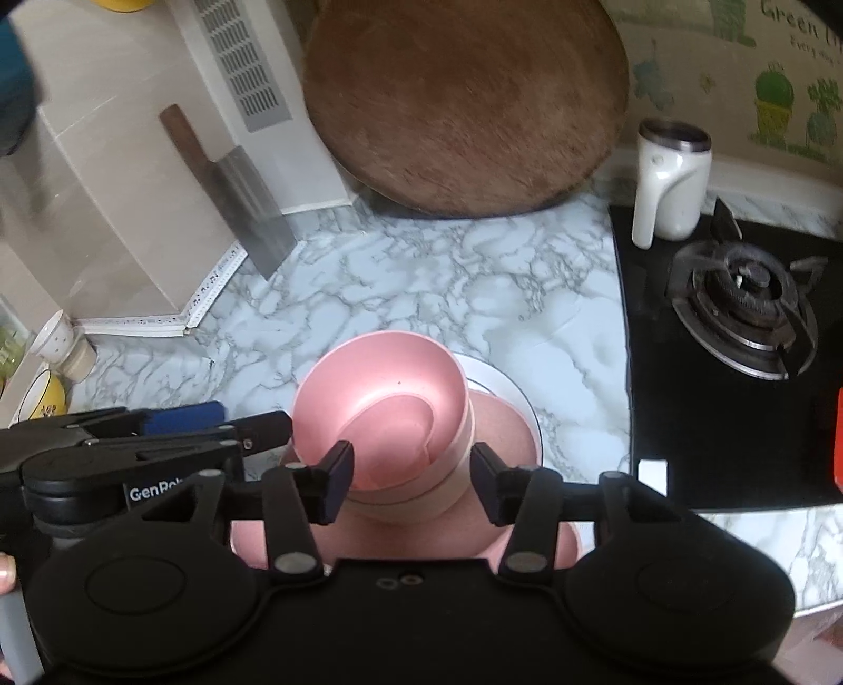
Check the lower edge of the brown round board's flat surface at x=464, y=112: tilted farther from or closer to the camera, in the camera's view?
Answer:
Farther
